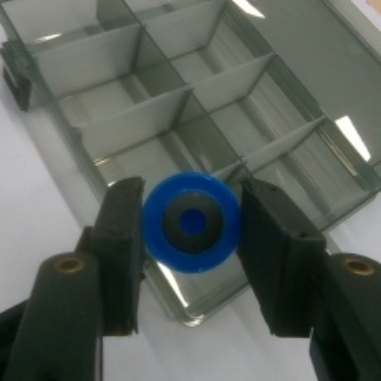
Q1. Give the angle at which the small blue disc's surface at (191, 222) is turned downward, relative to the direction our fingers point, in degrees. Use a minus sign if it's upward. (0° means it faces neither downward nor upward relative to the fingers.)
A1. -15

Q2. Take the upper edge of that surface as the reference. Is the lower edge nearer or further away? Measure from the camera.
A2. further away

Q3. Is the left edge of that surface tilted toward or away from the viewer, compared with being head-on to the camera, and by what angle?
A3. toward by 6°

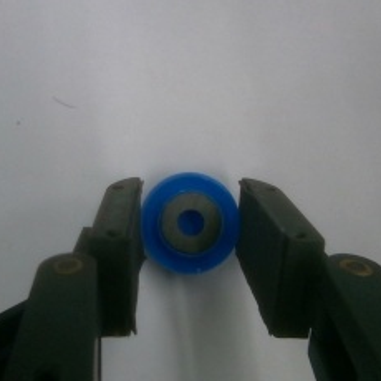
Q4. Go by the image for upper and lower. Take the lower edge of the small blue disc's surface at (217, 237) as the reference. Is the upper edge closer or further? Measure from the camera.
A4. closer

